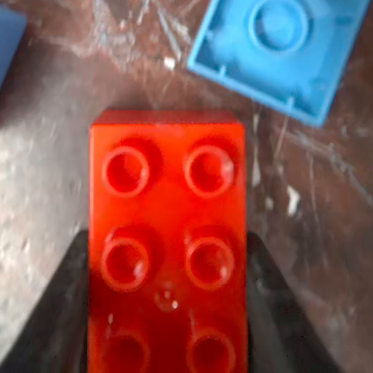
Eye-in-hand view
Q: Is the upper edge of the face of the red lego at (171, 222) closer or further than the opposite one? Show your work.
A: Normal (right, down, forward): x=0.03, y=0.28, z=-0.96
Result: closer
